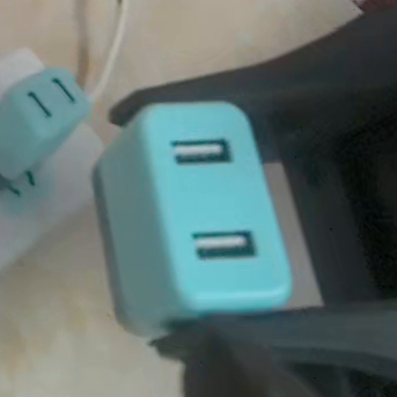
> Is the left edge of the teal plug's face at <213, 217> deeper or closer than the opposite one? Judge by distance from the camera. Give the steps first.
Normal (right, down, forward): [0.34, -0.28, -0.90]
Result: closer
